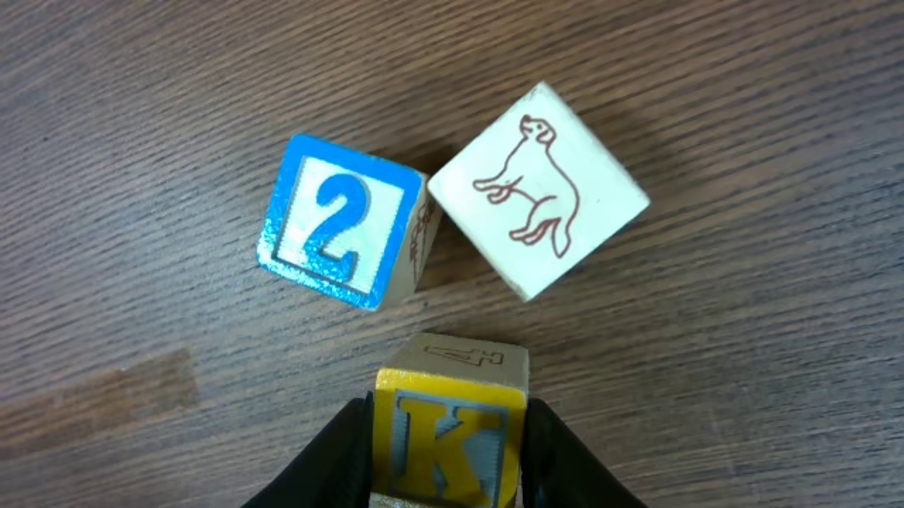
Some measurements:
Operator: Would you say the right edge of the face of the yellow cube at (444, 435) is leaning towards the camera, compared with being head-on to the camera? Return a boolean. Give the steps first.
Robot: Normal (right, down, forward): (-0.15, 0.02, -0.99)
Result: true
